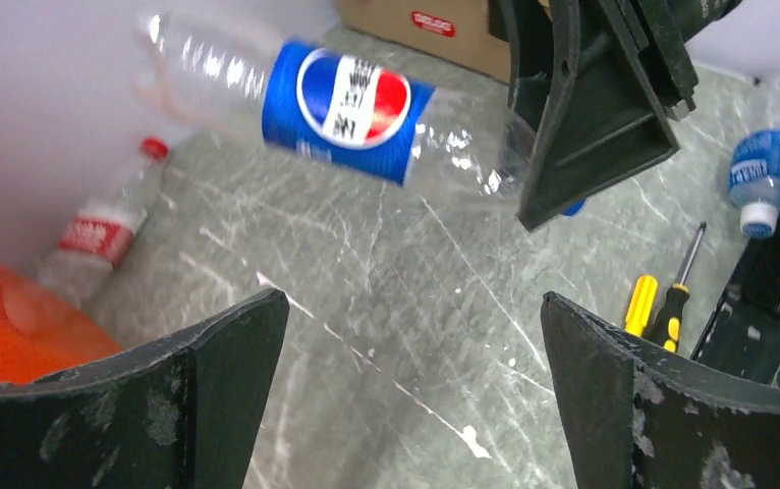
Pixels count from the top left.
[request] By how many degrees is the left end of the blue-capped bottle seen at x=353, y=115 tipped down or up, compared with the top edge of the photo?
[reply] Up by 17°
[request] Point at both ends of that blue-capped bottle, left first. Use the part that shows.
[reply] x=136, y=49 and x=530, y=170
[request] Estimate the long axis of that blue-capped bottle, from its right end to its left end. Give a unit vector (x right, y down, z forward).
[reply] x=-0.96, y=-0.27, z=-0.03
